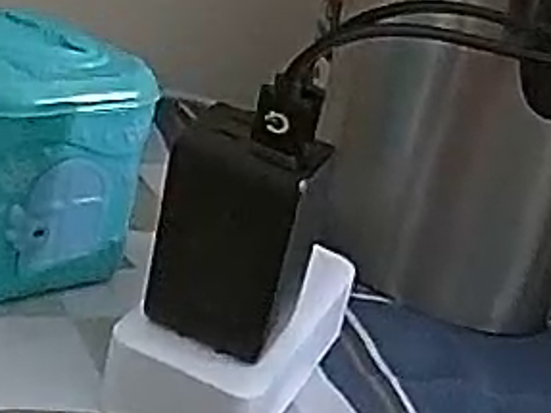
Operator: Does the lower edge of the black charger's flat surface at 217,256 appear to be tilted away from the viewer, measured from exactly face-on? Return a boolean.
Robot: true
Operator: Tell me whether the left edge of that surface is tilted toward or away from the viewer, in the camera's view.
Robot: away
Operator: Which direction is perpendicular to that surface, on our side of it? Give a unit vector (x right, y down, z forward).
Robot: [-0.30, 0.37, -0.88]
